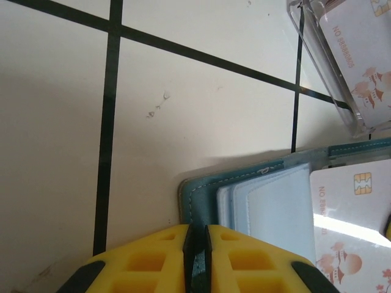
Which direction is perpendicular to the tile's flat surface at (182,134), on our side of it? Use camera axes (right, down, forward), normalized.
x=0.56, y=0.03, z=-0.83
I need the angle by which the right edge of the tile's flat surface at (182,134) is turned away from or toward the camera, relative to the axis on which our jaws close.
34° away
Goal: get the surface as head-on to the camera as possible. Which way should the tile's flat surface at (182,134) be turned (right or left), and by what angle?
Turn it 31° left
